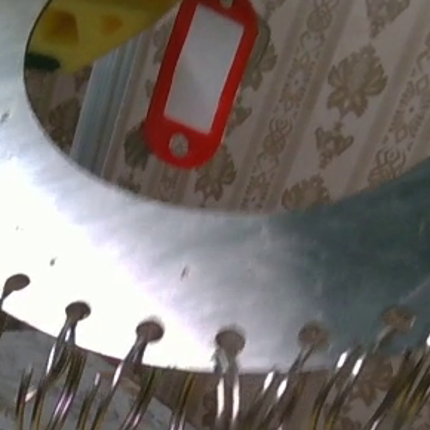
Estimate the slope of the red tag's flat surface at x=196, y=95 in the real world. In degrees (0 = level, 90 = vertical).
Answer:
89°
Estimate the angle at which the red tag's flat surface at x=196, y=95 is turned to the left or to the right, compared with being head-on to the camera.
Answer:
11° to the right
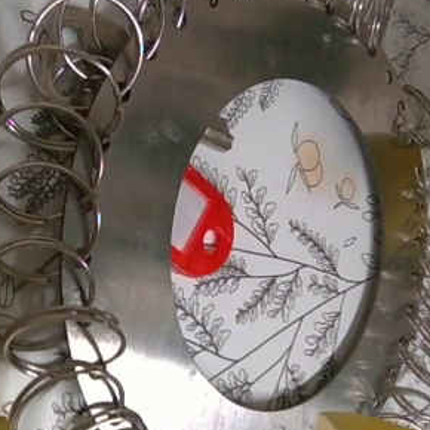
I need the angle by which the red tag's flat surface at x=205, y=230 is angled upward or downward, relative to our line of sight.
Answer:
1° upward
